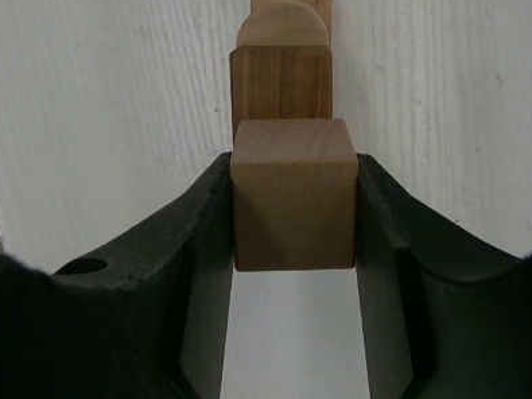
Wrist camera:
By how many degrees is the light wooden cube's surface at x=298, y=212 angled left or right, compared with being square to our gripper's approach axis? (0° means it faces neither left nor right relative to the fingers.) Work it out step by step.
Normal (right, down, forward): (-0.05, 0.40, -0.92)
Fingers: (0.04, -0.88, 0.47)
Result: 1 degree right
